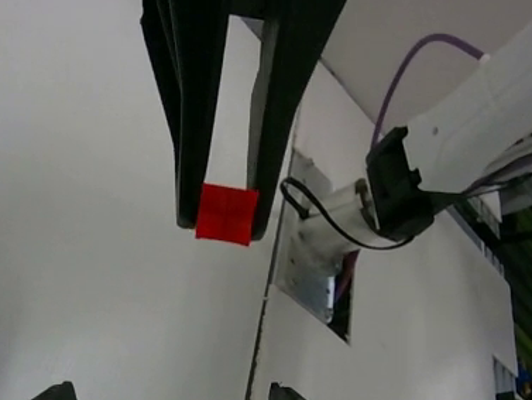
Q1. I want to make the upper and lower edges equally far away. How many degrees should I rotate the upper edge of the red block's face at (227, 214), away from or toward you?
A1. turn it toward me by 4 deg

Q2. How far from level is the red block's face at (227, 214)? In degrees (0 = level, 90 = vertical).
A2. 45 deg

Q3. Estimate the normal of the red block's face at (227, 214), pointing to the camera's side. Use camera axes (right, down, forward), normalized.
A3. (0.19, -0.09, -0.98)

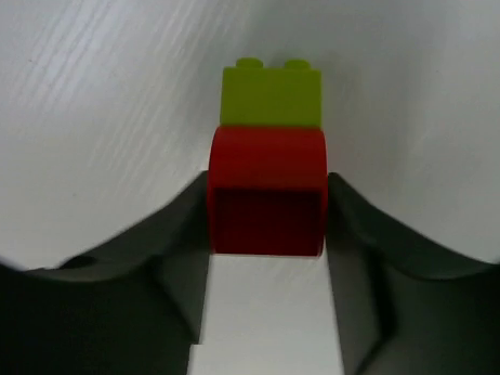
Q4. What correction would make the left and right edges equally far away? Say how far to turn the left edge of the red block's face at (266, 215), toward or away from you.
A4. turn it toward me by 3 deg

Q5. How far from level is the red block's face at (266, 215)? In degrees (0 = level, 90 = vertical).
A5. 8 deg

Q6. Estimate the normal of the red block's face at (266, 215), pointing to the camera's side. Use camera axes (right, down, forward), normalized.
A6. (-0.08, 0.48, -0.87)

